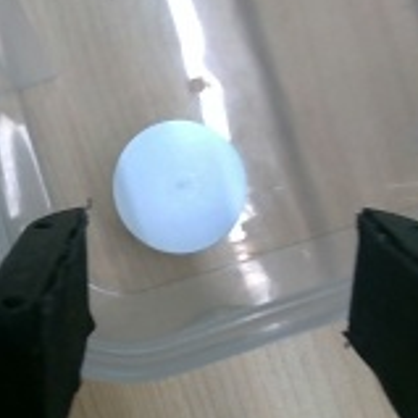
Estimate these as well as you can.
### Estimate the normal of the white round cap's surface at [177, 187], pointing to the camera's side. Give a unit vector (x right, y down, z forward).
[0.09, 0.02, -1.00]

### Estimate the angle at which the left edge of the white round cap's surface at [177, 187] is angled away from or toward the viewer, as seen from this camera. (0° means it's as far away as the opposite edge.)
2 deg toward

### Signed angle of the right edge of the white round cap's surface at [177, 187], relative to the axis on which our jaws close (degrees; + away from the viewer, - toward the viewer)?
1

